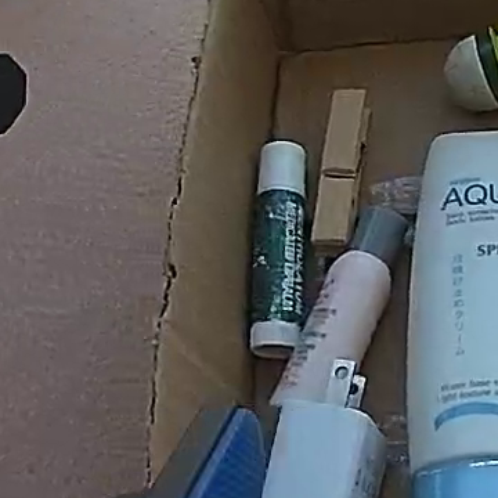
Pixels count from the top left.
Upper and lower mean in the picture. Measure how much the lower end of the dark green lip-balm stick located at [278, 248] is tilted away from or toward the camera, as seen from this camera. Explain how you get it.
Ends: lower [273, 356]; upper [285, 140]
Axis, upper to lower (right, down, forward): [-0.07, 0.91, -0.40]
Result: Toward by 24 degrees

